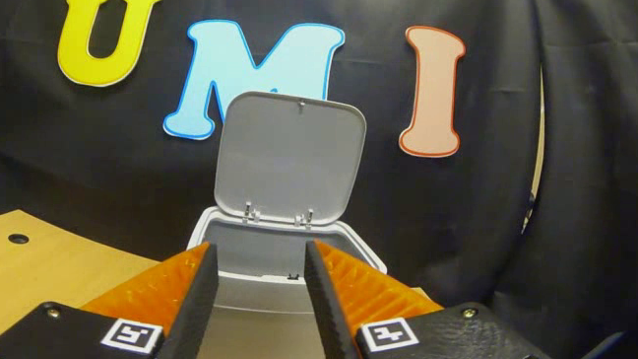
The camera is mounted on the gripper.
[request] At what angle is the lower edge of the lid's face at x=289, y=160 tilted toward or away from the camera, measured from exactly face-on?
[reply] away from the camera by 19°
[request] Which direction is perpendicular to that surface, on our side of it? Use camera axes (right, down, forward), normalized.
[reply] [0.19, 0.39, -0.90]
